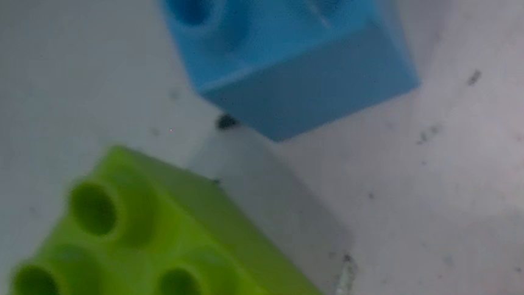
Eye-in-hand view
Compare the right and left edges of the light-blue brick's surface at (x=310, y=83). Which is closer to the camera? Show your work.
Normal (right, down, forward): x=0.19, y=0.87, z=-0.45
Result: Left
